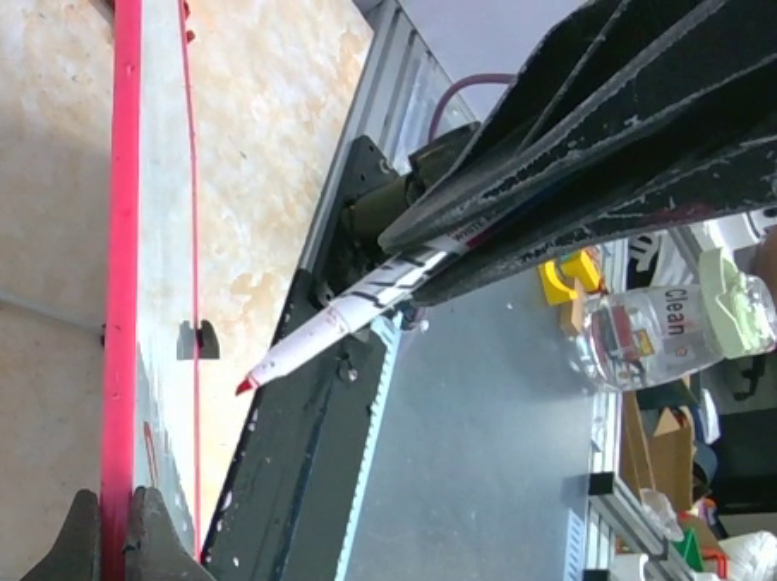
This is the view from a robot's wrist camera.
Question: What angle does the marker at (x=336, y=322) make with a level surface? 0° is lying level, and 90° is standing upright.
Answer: 54°

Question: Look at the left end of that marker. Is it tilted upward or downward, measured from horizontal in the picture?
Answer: Down

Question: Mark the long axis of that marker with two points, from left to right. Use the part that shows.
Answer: (x=236, y=391) and (x=446, y=246)

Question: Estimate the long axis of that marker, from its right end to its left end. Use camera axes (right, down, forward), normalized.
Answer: x=-0.82, y=0.57, z=-0.06

